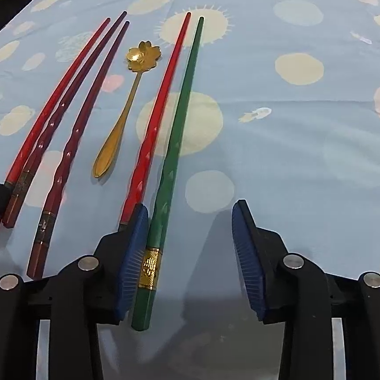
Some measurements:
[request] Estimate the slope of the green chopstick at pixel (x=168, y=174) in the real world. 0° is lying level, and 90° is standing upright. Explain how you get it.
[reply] Ends: lower (x=140, y=331); upper (x=201, y=17)
Axis, upper to lower (right, down, forward): x=-0.13, y=0.89, z=-0.43
Up: x=-0.16, y=-0.43, z=-0.89
Result: 1 degree.
